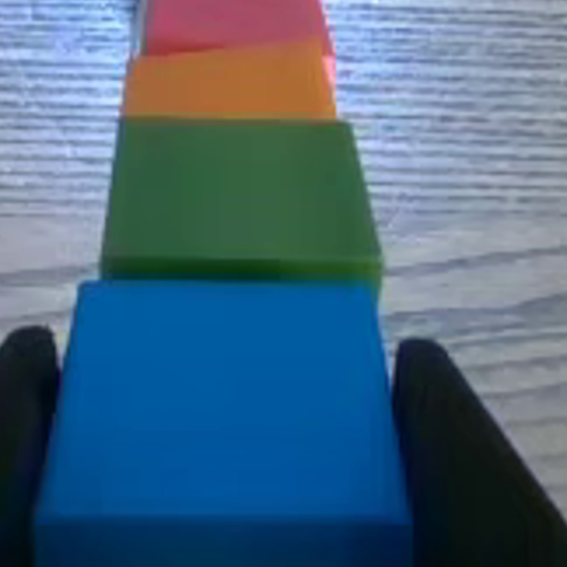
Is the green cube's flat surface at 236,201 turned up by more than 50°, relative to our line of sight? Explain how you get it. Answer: Normal (right, down, forward): x=0.04, y=-0.81, z=-0.58
Result: Yes
